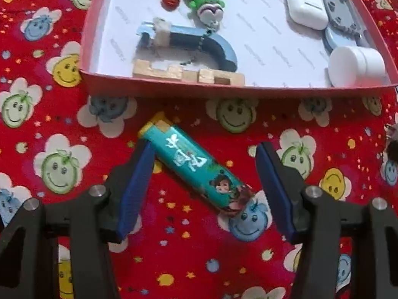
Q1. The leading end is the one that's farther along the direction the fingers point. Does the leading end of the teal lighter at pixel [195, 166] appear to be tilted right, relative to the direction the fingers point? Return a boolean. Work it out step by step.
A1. Ends: left [148, 121]; right [244, 208]
Axis, right to left (right, down, forward): x=-0.74, y=-0.68, z=0.02
Fingers: x=0.01, y=-0.52, z=0.86
Result: false

